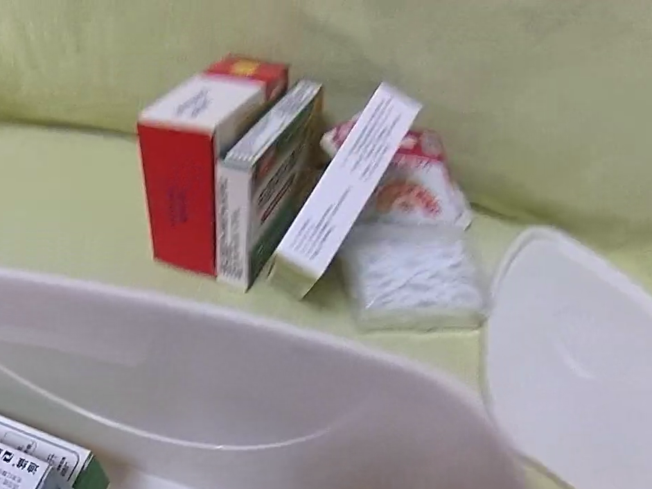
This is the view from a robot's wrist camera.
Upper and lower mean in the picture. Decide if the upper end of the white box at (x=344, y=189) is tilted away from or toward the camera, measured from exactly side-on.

away

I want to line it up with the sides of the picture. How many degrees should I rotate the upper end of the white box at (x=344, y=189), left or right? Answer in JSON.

{"turn": "left", "degrees": 31}

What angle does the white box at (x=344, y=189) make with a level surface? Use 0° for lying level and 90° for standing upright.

28 degrees

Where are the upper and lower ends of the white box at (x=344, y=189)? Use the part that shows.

(x=401, y=92) and (x=284, y=288)

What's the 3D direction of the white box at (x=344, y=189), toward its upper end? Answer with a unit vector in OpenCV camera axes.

[0.50, -0.80, 0.32]

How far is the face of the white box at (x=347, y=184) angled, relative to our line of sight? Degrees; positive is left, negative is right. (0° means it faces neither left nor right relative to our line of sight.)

-10

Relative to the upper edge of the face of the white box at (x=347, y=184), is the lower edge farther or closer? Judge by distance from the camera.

closer

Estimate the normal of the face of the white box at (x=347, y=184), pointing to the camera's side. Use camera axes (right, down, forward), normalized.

[0.12, -0.30, -0.95]

